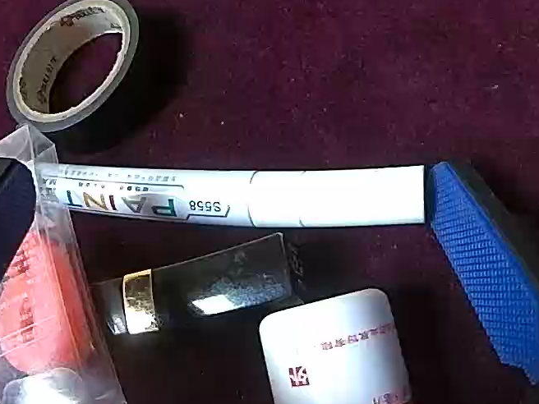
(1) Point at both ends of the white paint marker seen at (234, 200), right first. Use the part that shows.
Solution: (428, 196) and (40, 185)
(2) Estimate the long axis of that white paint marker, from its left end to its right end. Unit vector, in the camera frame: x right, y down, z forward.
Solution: x=0.94, y=0.02, z=-0.33
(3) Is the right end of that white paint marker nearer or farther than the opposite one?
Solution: nearer
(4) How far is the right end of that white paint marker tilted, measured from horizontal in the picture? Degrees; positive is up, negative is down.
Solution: -2
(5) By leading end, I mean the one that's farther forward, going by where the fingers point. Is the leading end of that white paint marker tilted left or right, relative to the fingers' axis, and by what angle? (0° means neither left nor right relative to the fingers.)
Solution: 69 degrees left
